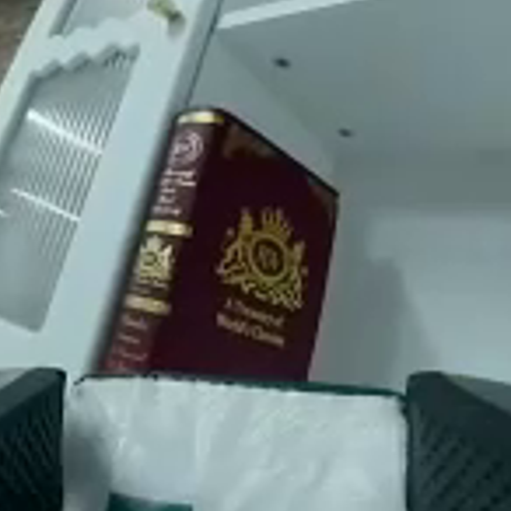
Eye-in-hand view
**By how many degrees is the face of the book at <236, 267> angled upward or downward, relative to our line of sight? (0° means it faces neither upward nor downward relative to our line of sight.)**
down by 5°

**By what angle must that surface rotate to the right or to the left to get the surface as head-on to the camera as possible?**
turn it left by 46°

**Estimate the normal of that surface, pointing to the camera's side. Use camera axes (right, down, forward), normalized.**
x=0.75, y=0.04, z=-0.66

